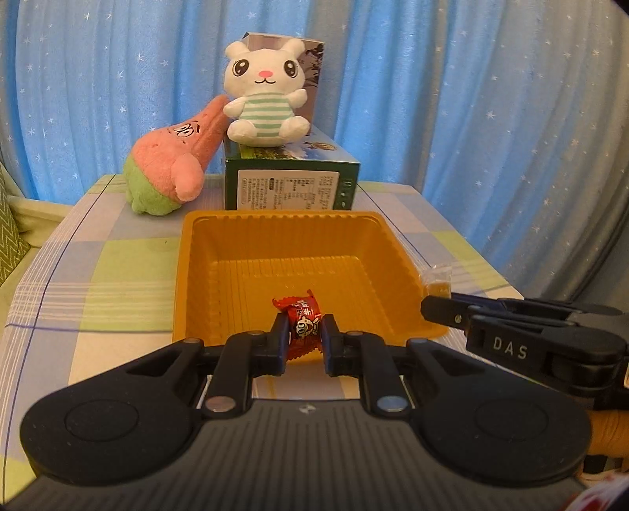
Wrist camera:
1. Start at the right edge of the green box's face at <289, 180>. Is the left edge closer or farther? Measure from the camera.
Closer.
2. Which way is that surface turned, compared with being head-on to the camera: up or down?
Down.
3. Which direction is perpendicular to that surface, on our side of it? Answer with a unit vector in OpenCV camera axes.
x=0.29, y=0.57, z=-0.77
